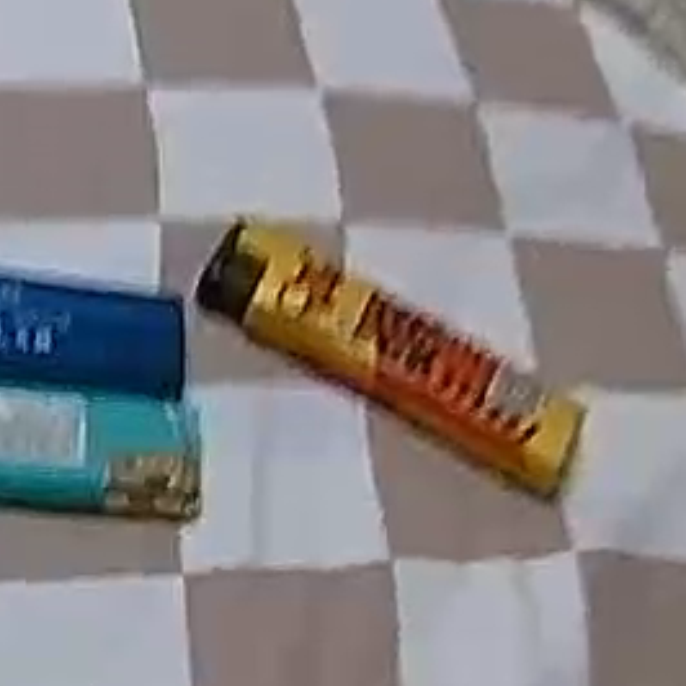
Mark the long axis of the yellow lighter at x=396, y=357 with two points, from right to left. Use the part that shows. x=576, y=471 and x=212, y=248
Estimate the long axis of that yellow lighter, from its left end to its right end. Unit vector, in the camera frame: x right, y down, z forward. x=0.87, y=0.50, z=-0.01
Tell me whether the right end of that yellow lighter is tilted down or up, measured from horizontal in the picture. Down.
